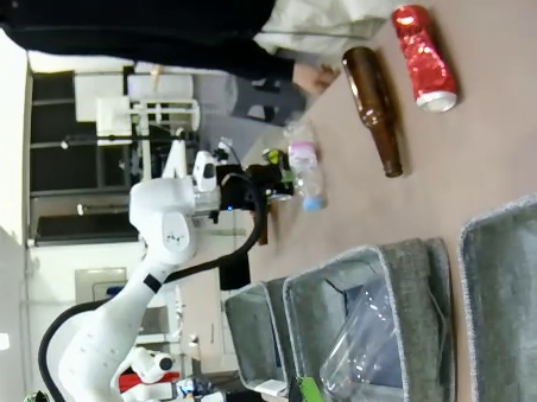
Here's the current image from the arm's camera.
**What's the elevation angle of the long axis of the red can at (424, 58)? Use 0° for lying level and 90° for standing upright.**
1 degree

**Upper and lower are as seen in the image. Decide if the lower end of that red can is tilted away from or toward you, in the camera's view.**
toward

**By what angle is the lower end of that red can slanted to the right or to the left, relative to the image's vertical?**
20 degrees right

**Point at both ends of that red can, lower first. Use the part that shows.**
(441, 111) and (404, 5)

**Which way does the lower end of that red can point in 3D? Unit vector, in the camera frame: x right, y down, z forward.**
[0.12, 0.97, -0.23]

